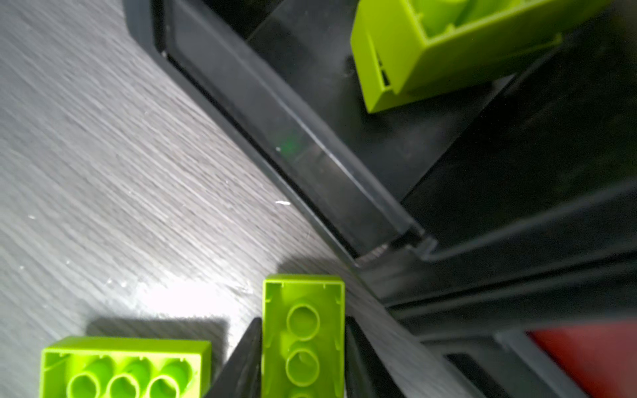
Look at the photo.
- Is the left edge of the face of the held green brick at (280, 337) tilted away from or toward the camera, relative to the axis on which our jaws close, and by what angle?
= Away by 2°
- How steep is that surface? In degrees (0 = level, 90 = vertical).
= 7°
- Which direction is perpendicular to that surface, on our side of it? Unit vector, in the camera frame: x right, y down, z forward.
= x=0.04, y=-0.18, z=-0.98
